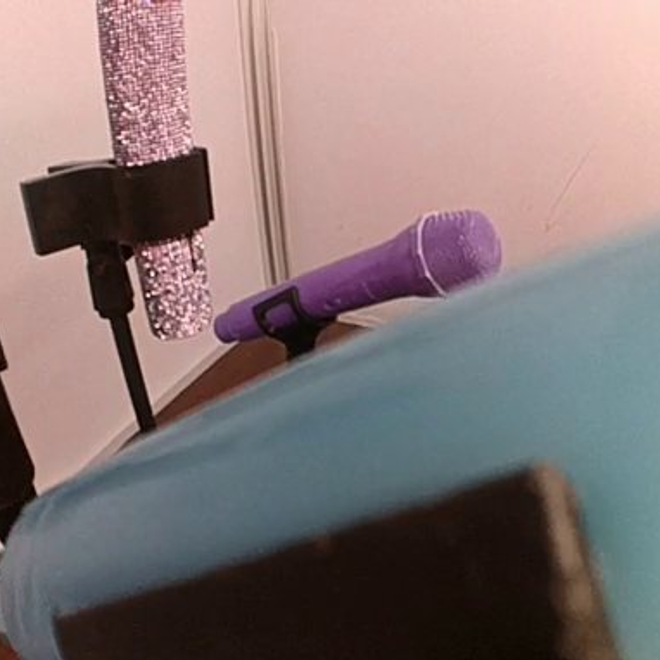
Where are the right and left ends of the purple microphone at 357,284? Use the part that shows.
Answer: 497,234 and 218,341
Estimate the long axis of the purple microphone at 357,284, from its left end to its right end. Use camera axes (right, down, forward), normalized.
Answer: x=0.67, y=-0.22, z=-0.70
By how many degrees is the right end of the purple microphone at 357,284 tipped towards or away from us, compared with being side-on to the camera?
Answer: towards us by 44 degrees
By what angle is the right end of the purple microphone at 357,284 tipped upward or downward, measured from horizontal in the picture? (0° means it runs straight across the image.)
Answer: upward by 21 degrees
